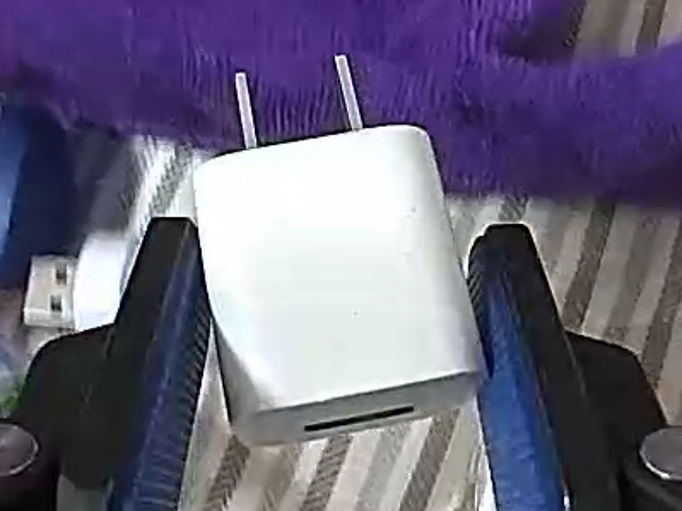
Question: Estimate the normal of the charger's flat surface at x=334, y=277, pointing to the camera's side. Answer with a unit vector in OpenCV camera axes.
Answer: (-0.11, -0.22, -0.97)

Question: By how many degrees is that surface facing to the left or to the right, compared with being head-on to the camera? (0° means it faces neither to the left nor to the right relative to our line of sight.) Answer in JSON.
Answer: {"direction": "left", "degrees": 7}

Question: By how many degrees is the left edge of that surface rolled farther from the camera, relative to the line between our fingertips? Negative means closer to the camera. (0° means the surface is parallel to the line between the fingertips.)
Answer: 6

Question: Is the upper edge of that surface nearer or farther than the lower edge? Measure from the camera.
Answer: farther

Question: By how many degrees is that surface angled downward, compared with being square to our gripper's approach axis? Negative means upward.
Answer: -42

